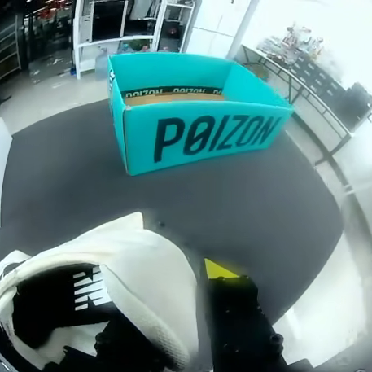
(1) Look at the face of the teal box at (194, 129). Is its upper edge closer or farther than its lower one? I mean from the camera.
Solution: closer
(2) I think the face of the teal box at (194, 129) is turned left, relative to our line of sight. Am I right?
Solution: no
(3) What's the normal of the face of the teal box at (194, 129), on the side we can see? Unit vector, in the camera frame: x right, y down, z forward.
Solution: [0.40, 0.81, -0.43]
